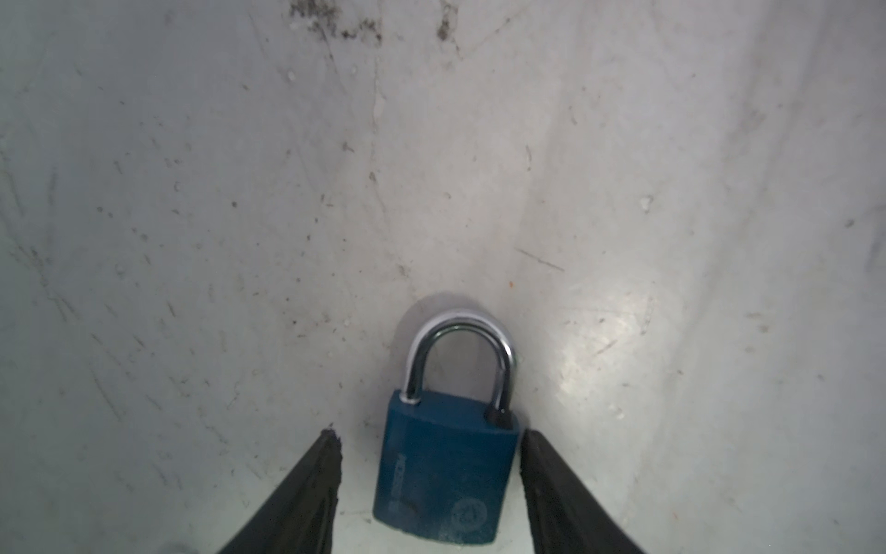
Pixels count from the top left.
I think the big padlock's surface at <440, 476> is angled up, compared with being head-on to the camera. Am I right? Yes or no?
no
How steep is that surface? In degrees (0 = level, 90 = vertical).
5 degrees
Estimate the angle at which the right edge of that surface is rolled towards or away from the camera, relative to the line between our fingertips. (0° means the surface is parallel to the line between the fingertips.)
3 degrees towards the camera
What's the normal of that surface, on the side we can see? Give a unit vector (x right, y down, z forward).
x=-0.02, y=0.11, z=-0.99
